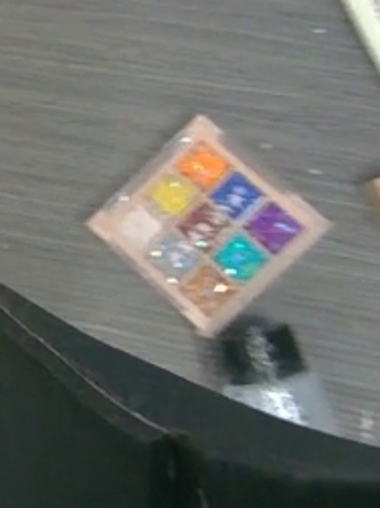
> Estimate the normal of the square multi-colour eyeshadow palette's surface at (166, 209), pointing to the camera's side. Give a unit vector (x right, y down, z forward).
x=0.26, y=-0.08, z=-0.96
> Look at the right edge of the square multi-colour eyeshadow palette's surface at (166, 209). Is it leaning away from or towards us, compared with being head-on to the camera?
Away from us.
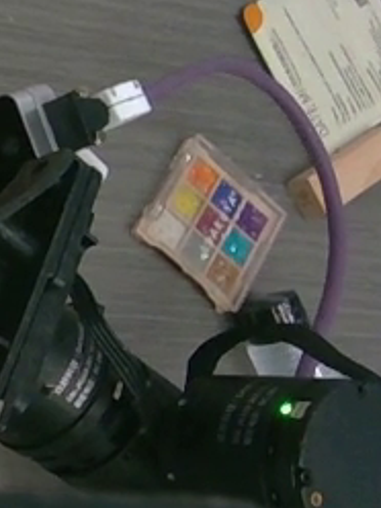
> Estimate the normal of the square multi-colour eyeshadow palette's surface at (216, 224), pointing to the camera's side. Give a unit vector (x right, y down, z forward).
x=0.70, y=-0.16, z=-0.69
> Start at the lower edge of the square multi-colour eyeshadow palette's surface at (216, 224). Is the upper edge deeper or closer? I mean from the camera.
Deeper.
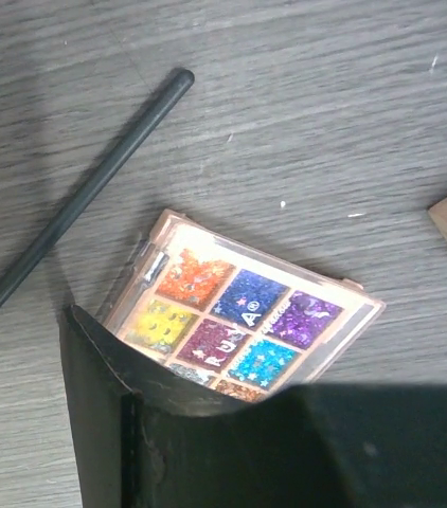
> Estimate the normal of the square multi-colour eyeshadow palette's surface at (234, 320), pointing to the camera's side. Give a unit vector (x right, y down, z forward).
x=0.33, y=0.47, z=-0.82
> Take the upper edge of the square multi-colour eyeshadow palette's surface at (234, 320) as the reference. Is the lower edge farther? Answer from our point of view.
Yes.
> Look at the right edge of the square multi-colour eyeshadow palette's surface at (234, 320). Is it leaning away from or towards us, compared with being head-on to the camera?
Away from us.
